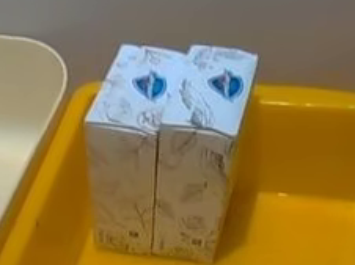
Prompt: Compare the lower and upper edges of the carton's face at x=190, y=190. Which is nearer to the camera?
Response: the upper edge

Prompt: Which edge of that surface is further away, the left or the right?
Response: the left edge

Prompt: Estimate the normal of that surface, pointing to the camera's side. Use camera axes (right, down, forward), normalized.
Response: (-0.20, 0.65, -0.73)

